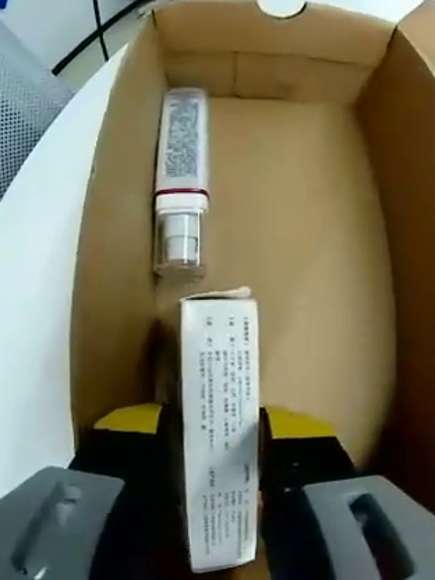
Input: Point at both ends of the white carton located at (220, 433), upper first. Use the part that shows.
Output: (217, 289) and (222, 571)
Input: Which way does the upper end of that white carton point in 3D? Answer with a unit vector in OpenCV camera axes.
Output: (-0.02, -0.98, 0.20)
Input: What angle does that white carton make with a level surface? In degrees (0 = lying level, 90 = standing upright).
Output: 3 deg
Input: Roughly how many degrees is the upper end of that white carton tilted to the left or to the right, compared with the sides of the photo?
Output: to the left by 1 deg
